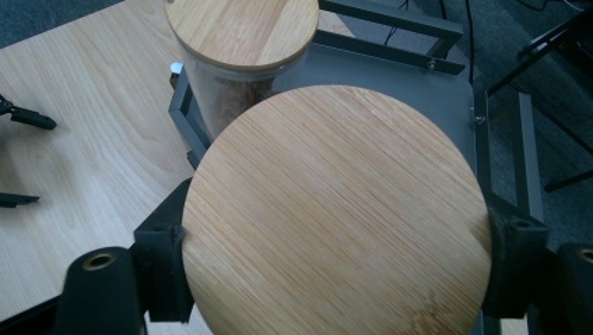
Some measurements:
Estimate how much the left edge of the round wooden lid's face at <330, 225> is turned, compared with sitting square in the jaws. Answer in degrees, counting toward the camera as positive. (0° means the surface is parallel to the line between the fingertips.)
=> 0
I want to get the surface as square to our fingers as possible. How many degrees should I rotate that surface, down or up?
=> Turn it down by 27 degrees.
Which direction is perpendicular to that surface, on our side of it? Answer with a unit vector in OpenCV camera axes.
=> [0.00, -0.15, -0.99]
